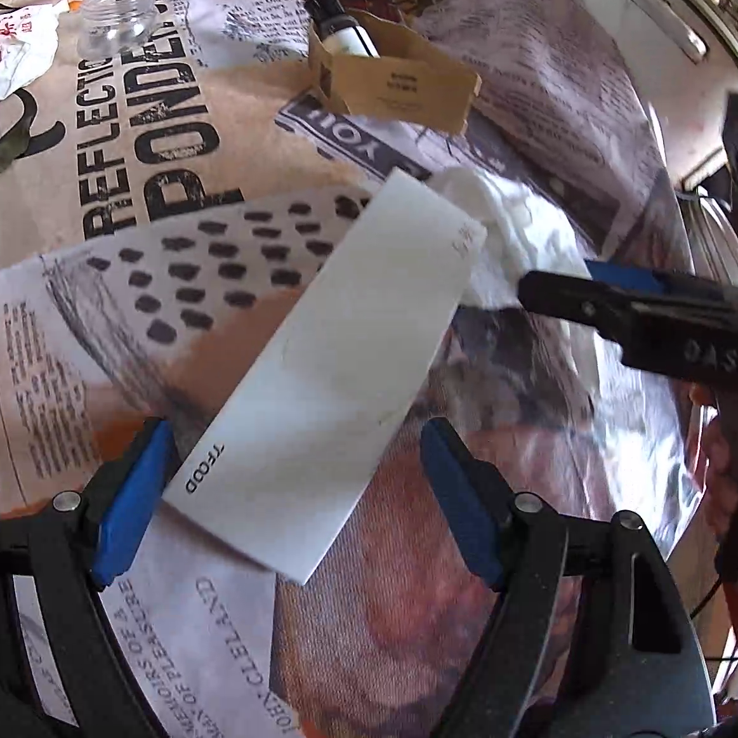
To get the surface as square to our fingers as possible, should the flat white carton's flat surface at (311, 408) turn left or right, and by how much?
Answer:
turn it 6° left
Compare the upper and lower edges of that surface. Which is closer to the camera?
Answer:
the lower edge
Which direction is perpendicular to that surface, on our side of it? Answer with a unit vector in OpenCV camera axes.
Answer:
(0.27, -0.27, -0.92)
